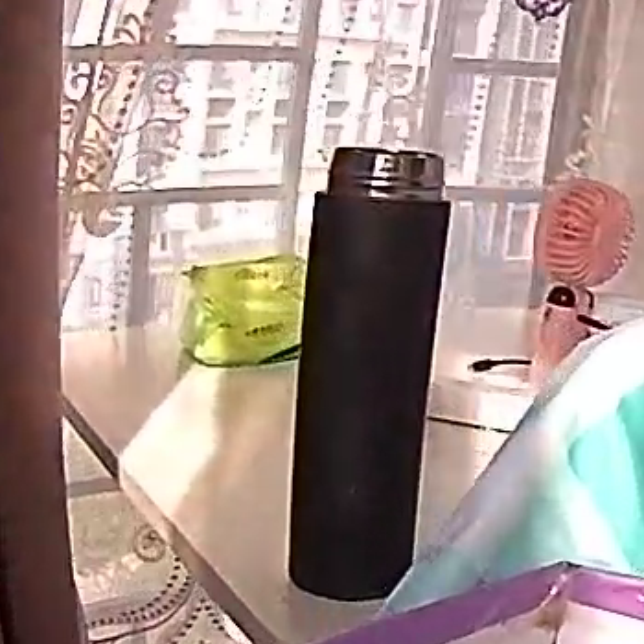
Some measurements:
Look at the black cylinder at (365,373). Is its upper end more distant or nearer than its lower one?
Nearer
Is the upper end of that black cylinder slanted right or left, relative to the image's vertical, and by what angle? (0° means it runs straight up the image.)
5 degrees right
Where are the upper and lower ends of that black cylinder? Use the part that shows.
(391,149) and (349,599)
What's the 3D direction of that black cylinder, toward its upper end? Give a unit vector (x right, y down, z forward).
x=0.07, y=-0.99, z=-0.15
